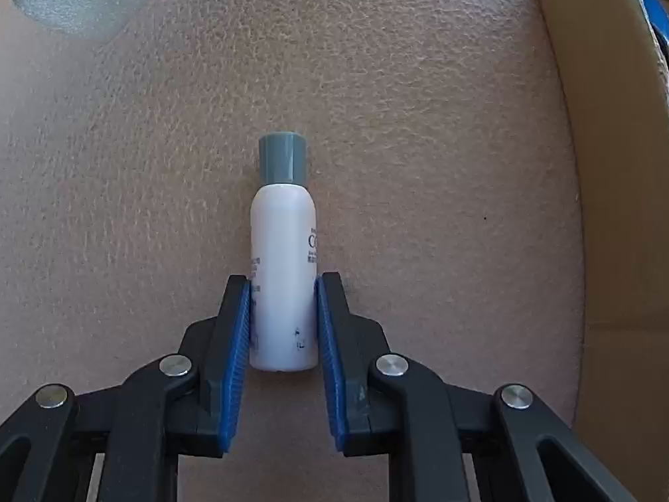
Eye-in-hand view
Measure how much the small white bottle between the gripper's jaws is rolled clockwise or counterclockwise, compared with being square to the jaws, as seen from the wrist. CCW by 1 degree
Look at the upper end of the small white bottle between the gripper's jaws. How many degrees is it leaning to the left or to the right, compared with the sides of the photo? Left by 1 degree
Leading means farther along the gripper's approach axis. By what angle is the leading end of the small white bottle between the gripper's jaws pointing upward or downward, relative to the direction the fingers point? Up by 58 degrees
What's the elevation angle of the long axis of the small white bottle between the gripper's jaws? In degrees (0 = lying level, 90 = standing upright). 1 degree
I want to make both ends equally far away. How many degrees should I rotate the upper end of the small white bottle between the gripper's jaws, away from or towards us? Turn it towards us by 7 degrees
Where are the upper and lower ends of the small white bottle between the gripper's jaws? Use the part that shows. x=282, y=132 and x=286, y=371
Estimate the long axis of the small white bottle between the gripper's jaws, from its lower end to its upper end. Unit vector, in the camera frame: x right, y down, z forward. [-0.04, -0.99, 0.12]
